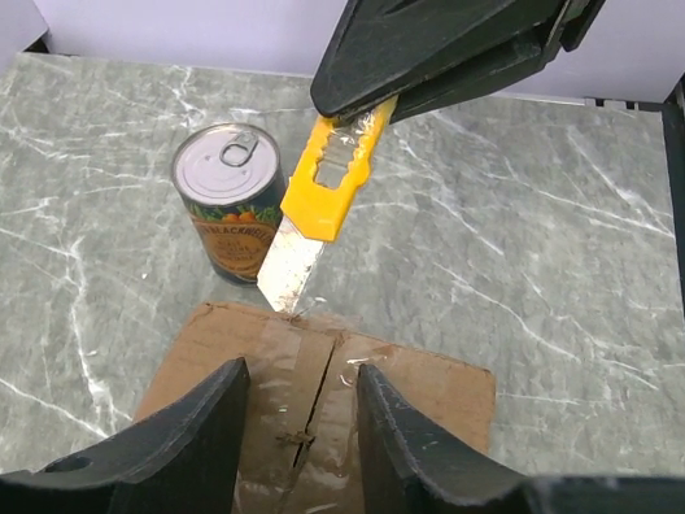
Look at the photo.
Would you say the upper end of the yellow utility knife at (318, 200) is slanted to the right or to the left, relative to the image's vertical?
Right.
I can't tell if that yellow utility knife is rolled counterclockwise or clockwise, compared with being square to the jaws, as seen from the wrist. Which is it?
CW.
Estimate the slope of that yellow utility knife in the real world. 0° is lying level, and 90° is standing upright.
27 deg.
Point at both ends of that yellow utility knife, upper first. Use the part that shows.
(375, 87) and (266, 305)
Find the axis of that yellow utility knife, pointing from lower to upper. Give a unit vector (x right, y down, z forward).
[0.45, -0.89, 0.03]
